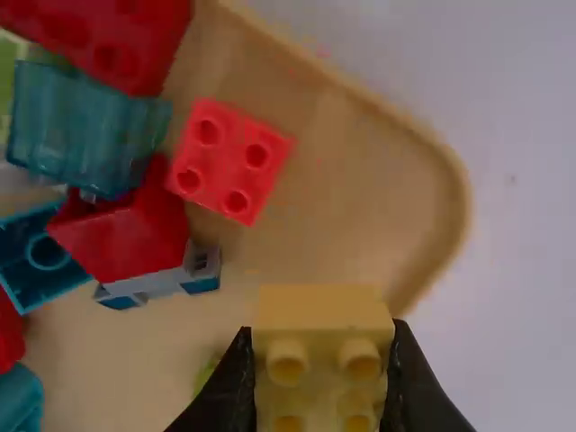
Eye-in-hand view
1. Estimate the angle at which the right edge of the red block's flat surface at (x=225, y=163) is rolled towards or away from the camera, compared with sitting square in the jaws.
0 degrees
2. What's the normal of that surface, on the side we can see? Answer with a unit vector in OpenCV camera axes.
[-0.03, 0.28, -0.96]
